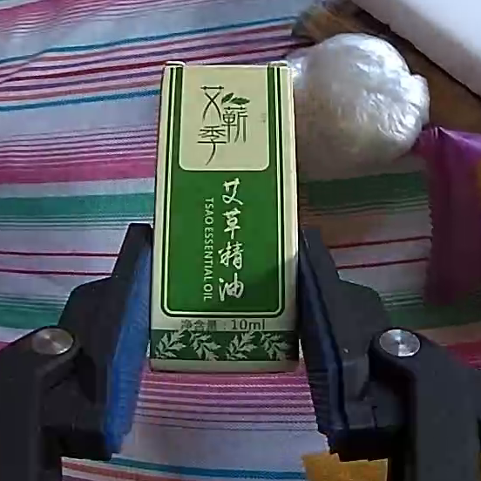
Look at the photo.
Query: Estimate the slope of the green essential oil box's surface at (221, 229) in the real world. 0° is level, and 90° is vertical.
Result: 16°.
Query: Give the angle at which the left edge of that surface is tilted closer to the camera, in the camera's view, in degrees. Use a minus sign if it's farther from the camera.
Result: -2
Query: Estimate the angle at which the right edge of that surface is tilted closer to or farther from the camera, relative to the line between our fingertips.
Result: 2° closer.
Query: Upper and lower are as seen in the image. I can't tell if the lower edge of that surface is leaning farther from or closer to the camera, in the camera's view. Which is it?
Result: Closer.
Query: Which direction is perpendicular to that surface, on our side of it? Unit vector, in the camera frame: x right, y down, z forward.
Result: x=0.00, y=-0.14, z=-0.99
